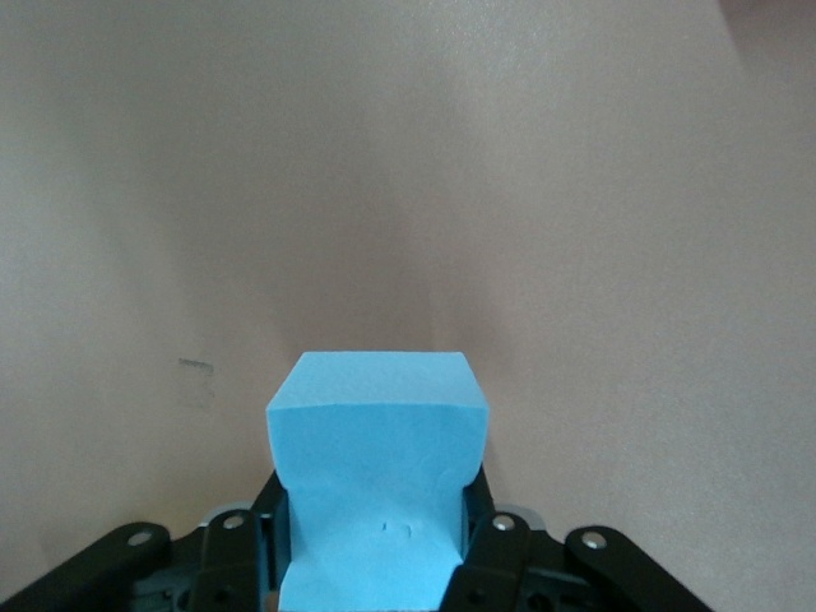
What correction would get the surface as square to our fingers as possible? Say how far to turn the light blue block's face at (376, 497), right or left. turn it 3° left
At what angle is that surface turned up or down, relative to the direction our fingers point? 3° down
